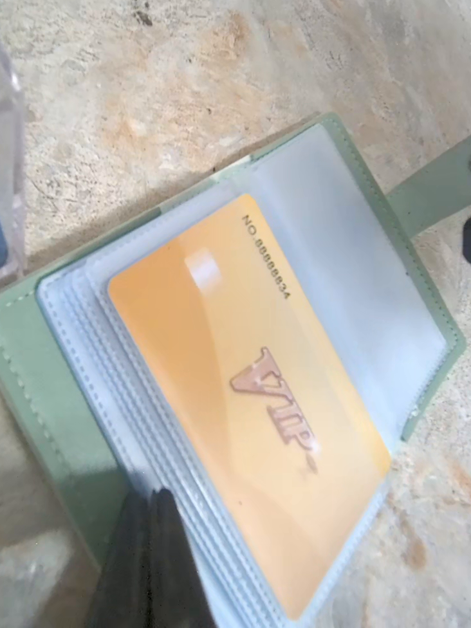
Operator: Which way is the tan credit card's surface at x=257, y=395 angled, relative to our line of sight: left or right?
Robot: right
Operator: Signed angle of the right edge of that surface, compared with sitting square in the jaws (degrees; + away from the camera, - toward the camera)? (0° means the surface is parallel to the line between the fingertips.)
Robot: 27
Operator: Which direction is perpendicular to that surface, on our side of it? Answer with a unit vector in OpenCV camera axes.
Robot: [0.63, -0.17, -0.76]
